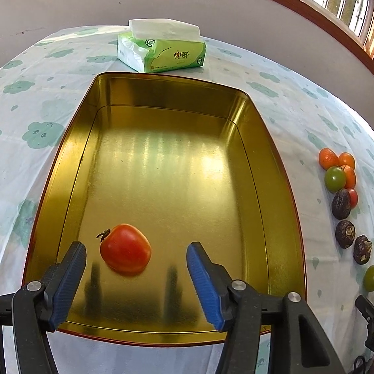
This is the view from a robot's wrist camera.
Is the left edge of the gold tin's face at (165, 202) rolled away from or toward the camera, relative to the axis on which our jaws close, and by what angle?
1 degree toward

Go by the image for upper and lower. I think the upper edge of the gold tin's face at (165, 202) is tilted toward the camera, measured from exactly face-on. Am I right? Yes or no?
no

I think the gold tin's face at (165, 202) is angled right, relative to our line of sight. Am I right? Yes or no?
yes

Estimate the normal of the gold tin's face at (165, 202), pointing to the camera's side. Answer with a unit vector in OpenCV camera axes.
[0.24, -0.52, -0.82]

